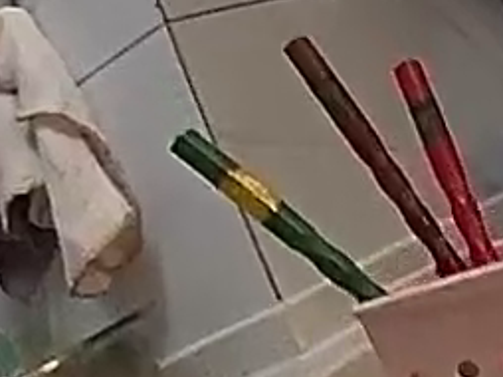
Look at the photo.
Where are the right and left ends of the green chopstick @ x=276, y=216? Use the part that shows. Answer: x=377, y=300 and x=175, y=135
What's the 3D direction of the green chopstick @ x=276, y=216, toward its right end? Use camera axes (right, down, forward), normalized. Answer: x=0.75, y=0.66, z=-0.08
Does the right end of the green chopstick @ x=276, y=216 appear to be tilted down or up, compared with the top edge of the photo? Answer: down
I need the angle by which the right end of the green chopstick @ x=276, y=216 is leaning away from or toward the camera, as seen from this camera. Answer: toward by 3 deg
